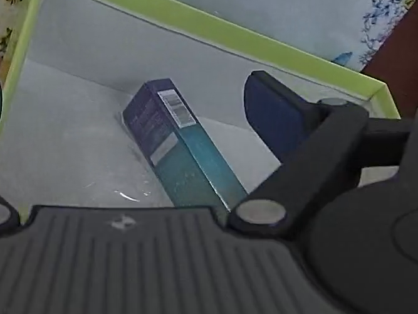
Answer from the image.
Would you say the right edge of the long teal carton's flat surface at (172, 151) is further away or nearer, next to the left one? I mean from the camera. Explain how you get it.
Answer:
Normal (right, down, forward): x=-0.64, y=0.23, z=-0.73
Result: nearer
